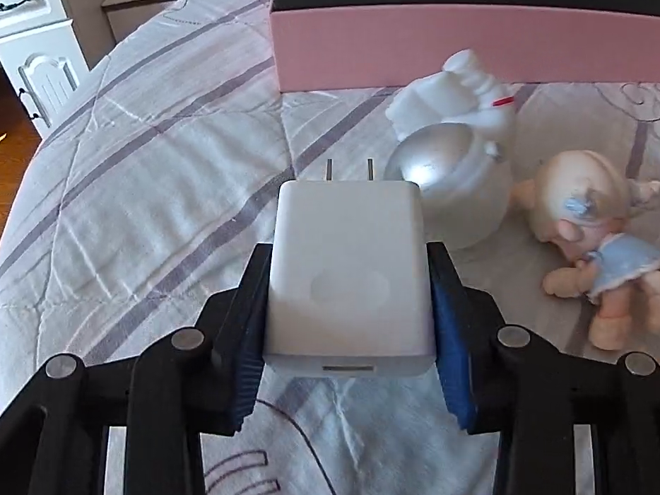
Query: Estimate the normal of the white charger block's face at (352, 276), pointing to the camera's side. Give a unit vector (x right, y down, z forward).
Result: (-0.04, -0.48, -0.88)
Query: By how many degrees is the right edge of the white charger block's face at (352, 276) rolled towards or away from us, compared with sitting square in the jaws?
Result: 1 deg towards.
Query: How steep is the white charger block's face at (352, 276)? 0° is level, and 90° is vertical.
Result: 3 deg.
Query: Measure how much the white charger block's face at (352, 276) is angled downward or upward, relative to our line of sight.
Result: 25 deg up.
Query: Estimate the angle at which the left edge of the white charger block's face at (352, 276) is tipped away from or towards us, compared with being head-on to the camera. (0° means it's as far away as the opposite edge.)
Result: 0 deg.
